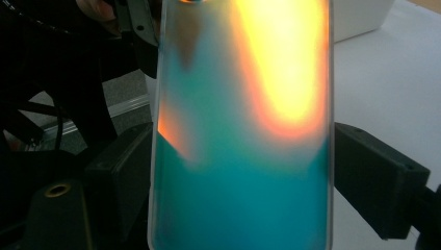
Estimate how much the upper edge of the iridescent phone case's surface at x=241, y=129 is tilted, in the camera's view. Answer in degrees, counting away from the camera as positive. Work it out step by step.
Normal (right, down, forward): [0.00, -0.09, -1.00]
Result: 4
